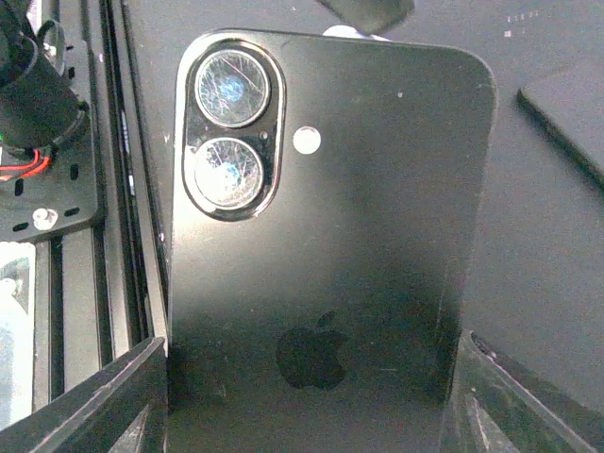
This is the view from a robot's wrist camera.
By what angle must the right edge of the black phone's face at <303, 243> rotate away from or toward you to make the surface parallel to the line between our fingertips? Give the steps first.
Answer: Normal (right, down, forward): (0.03, 0.14, -0.99)
Line between the fingertips: (1.00, -0.01, -0.01)
Result: Turn it 2° toward me.
